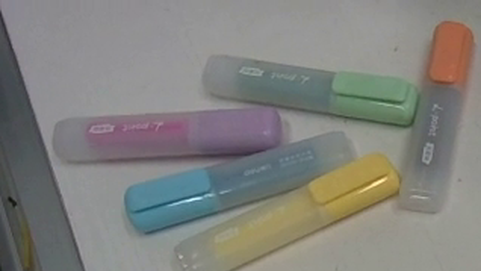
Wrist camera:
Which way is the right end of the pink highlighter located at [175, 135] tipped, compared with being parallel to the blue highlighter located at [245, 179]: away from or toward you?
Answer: Toward me
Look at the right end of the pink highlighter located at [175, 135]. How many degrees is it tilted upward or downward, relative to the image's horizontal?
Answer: Upward by 3°
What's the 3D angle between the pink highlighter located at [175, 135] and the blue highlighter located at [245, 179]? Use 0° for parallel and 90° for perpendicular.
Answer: 21°
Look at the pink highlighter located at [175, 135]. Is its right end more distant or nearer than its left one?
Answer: Nearer
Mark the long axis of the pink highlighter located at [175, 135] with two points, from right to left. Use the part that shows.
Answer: [282, 130] and [51, 141]
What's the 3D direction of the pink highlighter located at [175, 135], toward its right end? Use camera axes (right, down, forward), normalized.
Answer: [0.93, -0.11, -0.34]
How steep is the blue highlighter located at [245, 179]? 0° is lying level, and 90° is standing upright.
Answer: 2°
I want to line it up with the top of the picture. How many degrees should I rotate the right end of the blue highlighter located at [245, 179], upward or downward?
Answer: Turn it downward by 17°
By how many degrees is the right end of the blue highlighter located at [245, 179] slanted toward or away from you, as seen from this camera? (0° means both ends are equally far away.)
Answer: Toward me by 5°
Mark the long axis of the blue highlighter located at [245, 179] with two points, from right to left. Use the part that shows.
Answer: [353, 146] and [128, 214]
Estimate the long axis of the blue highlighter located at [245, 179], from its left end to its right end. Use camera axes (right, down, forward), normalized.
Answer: [0.94, -0.33, -0.06]
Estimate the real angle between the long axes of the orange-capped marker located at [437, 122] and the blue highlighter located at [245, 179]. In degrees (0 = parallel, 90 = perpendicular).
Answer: 59°
